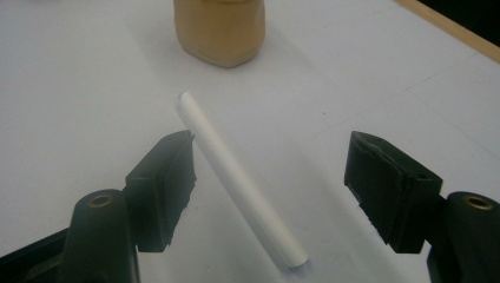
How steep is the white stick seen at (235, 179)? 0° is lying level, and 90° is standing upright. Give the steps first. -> Ends: upper (179, 95); lower (295, 269)
Axis, lower to upper (right, down, forward): [-0.54, -0.70, 0.46]
Up: [0.12, -0.58, -0.80]
Result: 1°
